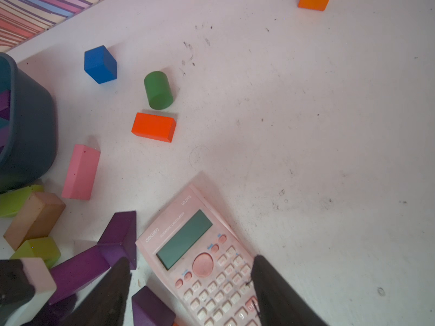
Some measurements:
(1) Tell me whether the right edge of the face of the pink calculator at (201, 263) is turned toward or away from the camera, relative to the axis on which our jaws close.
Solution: toward the camera
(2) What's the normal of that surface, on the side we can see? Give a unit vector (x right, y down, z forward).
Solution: [-0.05, -0.18, -0.98]
